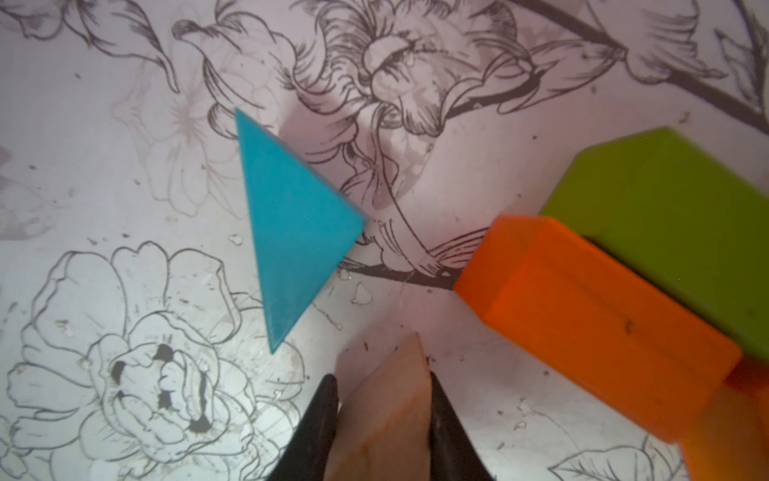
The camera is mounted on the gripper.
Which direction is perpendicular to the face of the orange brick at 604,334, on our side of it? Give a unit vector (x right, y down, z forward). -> x=0.01, y=0.11, z=-0.99
